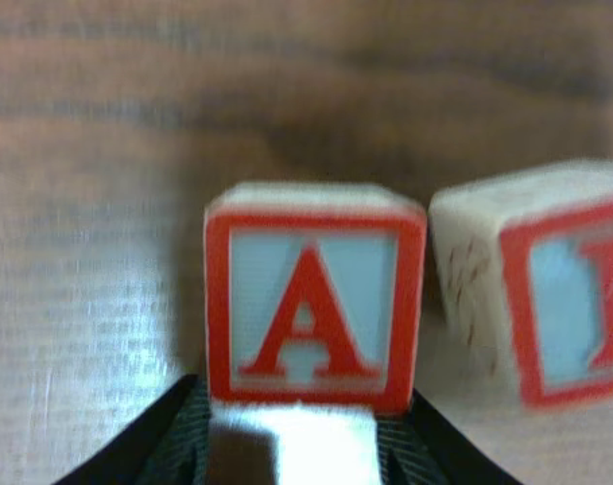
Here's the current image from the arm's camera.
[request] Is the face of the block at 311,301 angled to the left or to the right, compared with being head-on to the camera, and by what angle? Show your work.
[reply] Normal (right, down, forward): (0.01, 0.22, -0.98)
Result: 1° right
